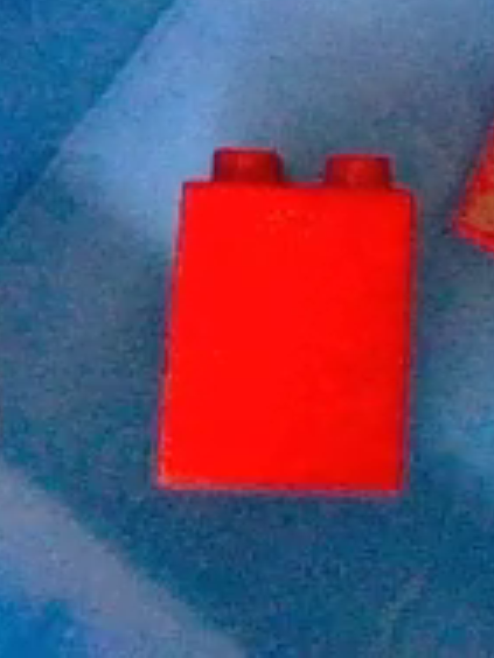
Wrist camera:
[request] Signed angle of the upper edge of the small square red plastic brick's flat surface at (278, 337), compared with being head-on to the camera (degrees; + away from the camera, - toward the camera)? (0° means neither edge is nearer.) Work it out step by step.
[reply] Normal (right, down, forward): x=-0.08, y=0.09, z=-0.99
Result: -6
